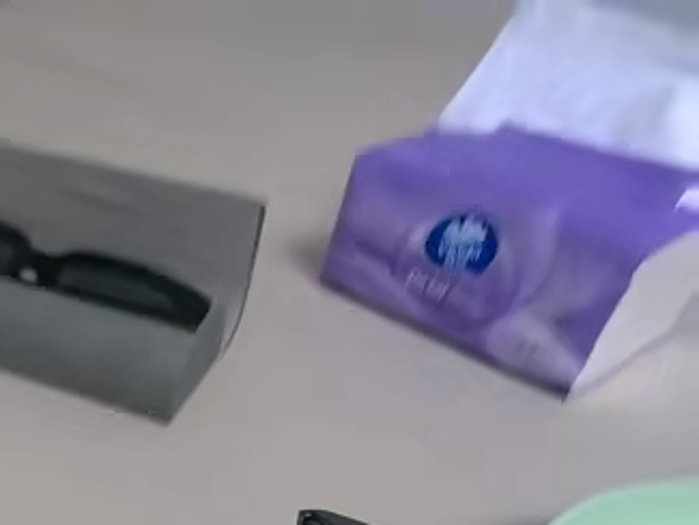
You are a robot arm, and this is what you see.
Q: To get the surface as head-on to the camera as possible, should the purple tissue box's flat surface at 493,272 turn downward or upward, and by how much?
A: Turn it 10 degrees up.
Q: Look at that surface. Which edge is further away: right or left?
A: Left.
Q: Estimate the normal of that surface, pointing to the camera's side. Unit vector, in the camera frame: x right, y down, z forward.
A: x=-0.54, y=0.15, z=-0.83
